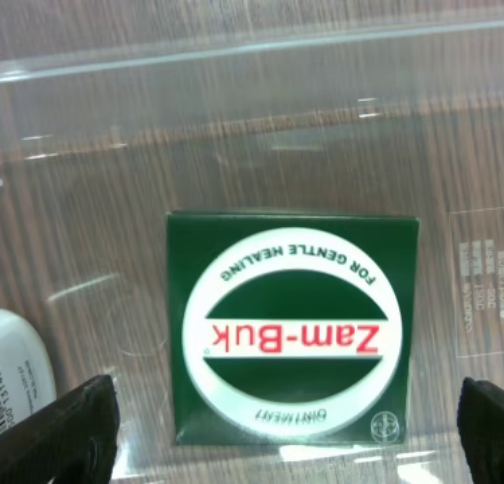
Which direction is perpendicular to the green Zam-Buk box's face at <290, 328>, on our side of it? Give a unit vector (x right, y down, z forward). x=-0.05, y=0.11, z=-0.99
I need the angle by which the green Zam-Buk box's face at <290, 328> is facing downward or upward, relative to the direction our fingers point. 19° up.
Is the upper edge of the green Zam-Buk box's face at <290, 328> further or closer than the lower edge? Closer.
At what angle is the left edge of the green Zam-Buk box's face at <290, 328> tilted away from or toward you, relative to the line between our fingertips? 4° toward.
